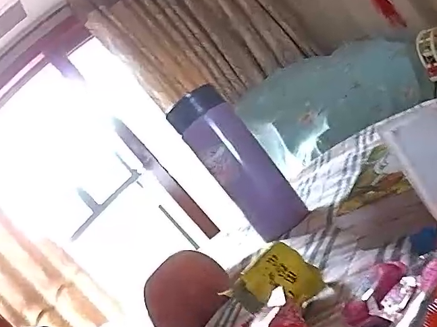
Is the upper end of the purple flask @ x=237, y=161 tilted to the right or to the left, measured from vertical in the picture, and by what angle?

38 deg to the left

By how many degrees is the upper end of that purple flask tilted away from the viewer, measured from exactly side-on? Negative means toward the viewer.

4

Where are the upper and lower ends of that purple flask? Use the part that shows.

x=185, y=95 and x=289, y=230

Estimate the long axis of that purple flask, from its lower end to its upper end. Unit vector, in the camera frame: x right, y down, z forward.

[-0.60, -0.79, 0.09]

